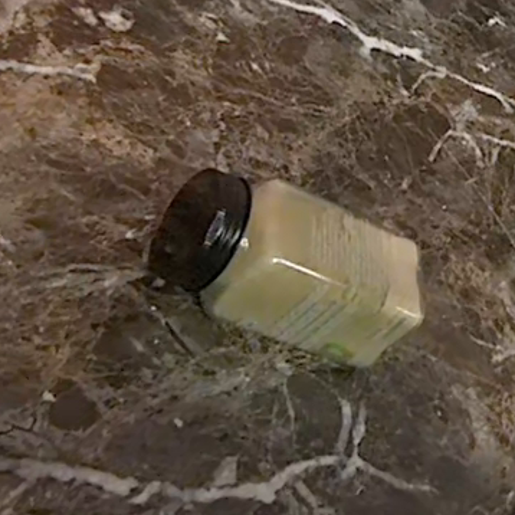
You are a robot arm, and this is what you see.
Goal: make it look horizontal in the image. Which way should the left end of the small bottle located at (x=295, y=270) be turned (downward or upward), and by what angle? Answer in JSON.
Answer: {"turn": "down", "degrees": 25}
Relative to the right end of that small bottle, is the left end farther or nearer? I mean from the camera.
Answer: nearer
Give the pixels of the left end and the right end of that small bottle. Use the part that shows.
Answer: (x=166, y=210) and (x=418, y=326)
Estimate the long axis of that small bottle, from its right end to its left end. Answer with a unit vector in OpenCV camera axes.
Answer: [-0.81, -0.39, -0.43]
